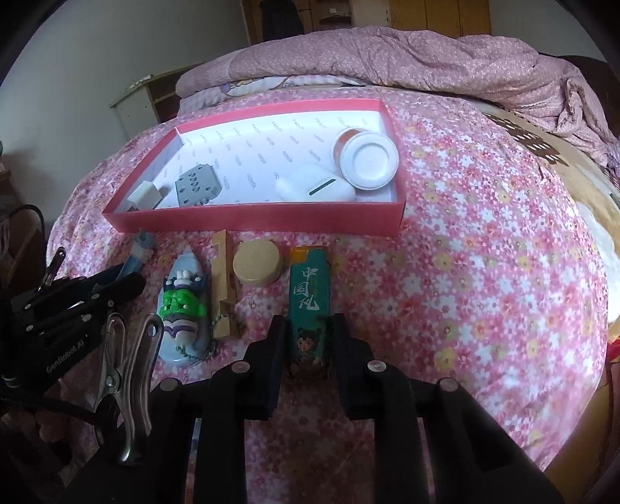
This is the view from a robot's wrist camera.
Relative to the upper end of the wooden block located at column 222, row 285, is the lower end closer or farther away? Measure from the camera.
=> Closer.
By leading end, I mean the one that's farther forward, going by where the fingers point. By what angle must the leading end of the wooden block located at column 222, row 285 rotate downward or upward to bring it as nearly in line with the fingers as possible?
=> Turn it downward by 44°.
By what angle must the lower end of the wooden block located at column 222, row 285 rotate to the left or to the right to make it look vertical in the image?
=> 0°.
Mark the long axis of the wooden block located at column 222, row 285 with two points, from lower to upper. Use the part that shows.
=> column 224, row 340 and column 224, row 230
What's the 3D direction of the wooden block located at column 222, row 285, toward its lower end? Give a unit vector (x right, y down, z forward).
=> [0.17, 0.82, -0.54]
